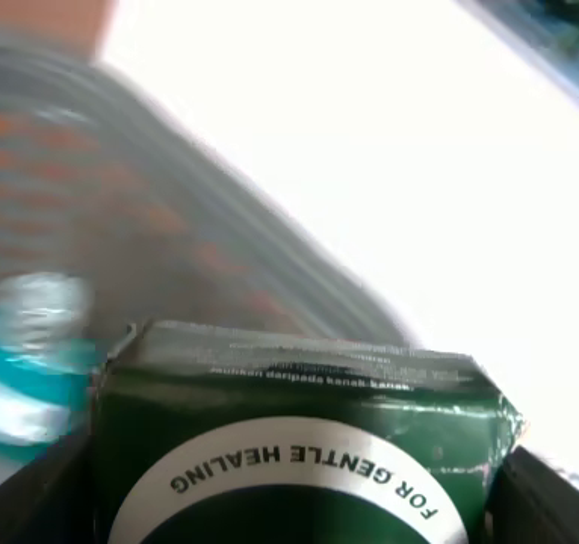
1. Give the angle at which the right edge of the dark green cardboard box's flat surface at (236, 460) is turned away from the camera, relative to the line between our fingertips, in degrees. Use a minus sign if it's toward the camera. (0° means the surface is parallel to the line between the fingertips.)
-1
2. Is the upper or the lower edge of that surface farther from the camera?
the lower edge
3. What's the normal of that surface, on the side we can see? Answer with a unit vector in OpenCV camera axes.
(-0.02, 0.13, -0.99)
